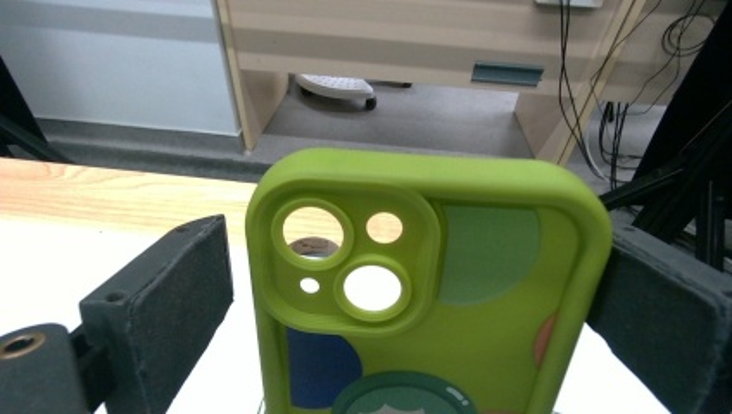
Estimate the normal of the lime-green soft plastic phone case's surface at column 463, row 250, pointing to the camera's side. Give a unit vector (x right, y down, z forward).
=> x=-0.03, y=0.44, z=-0.90
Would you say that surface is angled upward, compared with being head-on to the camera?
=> No.
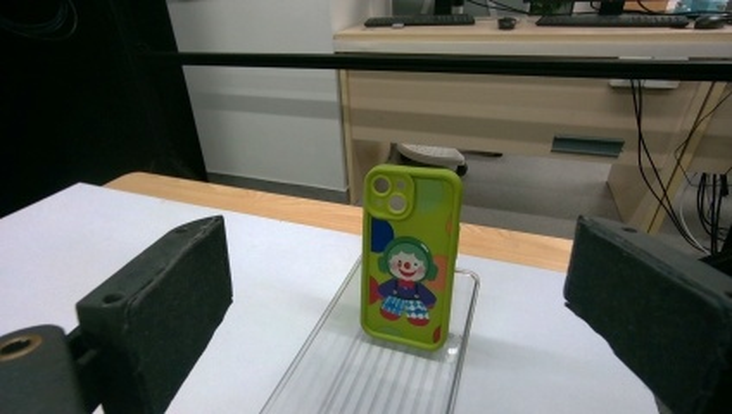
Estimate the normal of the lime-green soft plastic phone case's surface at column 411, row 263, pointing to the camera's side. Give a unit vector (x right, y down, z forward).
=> x=-0.33, y=0.24, z=-0.91
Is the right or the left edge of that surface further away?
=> Left.
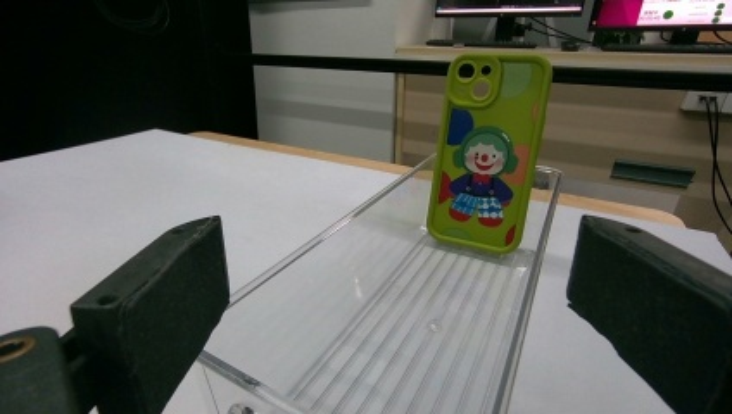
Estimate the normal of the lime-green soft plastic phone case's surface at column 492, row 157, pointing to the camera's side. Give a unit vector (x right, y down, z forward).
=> x=-0.44, y=0.11, z=-0.89
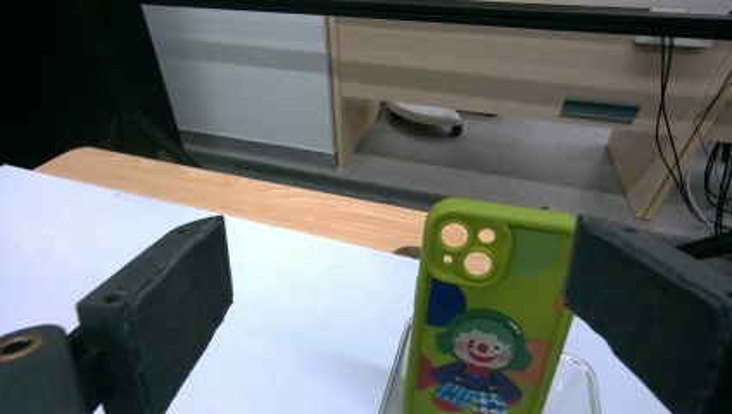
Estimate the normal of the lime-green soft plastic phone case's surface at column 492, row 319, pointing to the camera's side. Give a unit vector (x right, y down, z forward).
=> x=-0.28, y=0.36, z=-0.89
